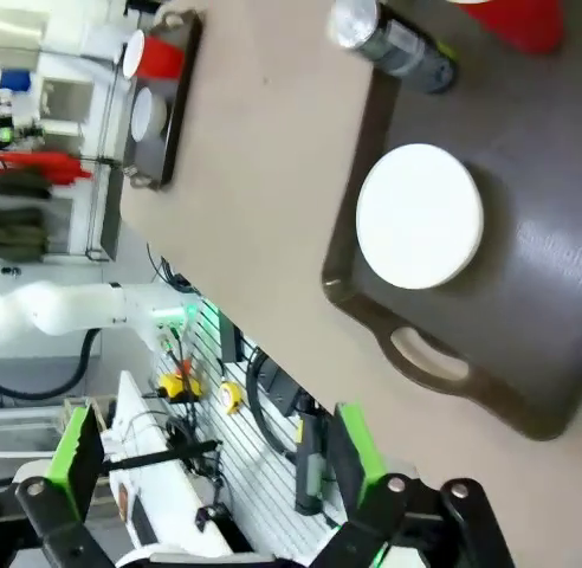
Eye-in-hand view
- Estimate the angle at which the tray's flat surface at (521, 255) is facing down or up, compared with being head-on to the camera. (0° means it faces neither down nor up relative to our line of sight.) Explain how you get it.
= Normal (right, down, forward): [-0.77, -0.01, -0.63]
Result: 4 degrees up
